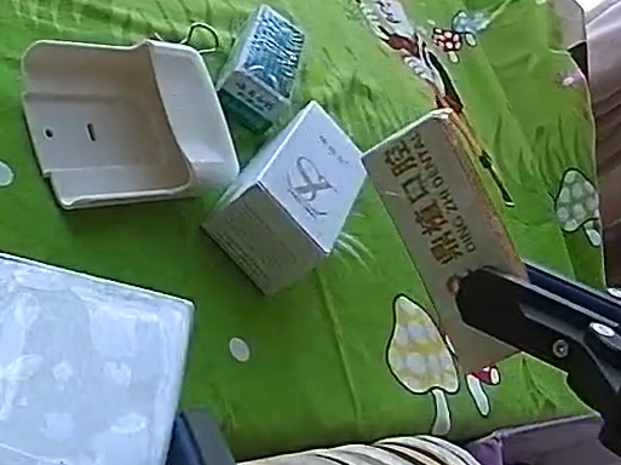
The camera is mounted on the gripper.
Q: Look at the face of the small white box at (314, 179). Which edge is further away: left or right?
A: Right.
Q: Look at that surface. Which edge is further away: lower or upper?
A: Upper.
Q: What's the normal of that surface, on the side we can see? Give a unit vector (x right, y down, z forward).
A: x=0.69, y=-0.48, z=-0.55
